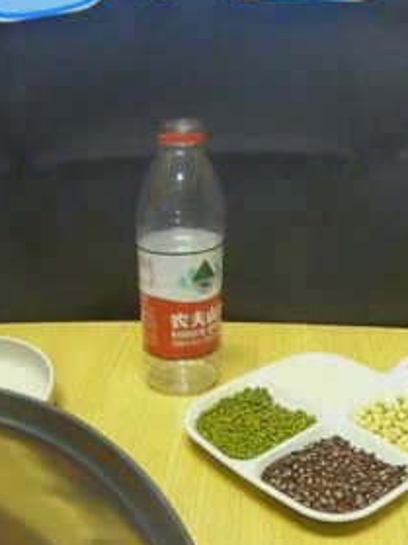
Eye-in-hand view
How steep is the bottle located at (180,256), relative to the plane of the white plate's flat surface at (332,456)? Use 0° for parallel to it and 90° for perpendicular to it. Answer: 77 degrees
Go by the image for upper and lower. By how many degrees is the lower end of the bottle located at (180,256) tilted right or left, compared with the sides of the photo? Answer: 0 degrees
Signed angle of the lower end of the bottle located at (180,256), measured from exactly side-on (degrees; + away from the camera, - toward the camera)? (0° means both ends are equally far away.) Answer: 9
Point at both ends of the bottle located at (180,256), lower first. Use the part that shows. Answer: (182,393) and (182,120)
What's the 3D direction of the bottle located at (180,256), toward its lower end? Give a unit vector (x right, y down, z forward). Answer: [0.00, 0.98, 0.17]
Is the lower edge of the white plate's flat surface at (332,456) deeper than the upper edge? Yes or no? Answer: No
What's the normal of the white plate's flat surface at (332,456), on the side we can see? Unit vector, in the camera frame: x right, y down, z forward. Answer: [-0.05, -0.92, -0.38]
